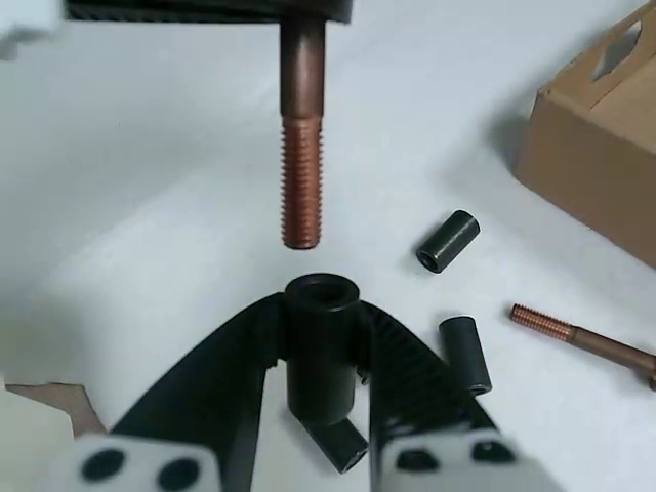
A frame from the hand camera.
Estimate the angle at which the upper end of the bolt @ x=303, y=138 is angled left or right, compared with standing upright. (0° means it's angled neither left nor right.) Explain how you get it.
Ends: upper x=304, y=15; lower x=301, y=248
Axis, lower to upper (right, down, forward): (0.03, -0.94, -0.35)
Up: (-0.11, -0.53, -0.84)
Result: 16 degrees right

